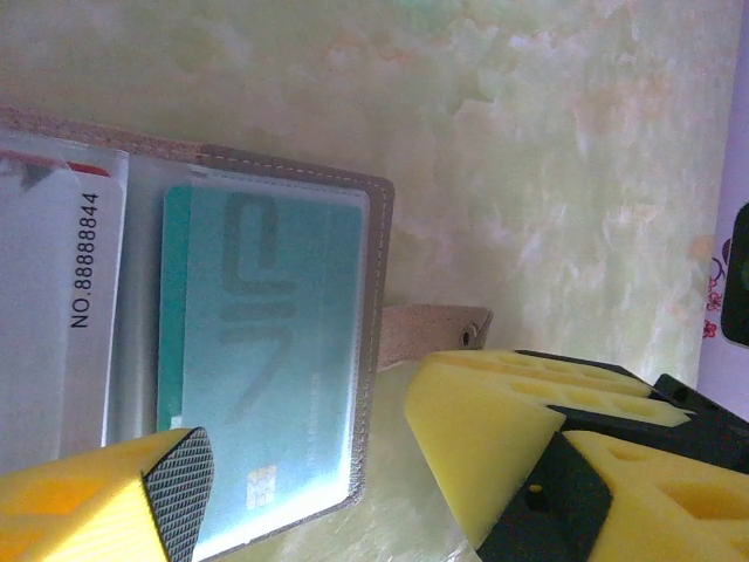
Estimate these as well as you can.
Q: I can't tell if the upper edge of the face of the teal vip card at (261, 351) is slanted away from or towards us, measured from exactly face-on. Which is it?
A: Towards.
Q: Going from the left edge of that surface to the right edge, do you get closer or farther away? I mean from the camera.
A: Farther away.
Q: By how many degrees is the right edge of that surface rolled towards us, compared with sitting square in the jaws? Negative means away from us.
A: -46
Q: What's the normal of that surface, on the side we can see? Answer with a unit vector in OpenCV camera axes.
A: x=0.70, y=0.12, z=-0.70
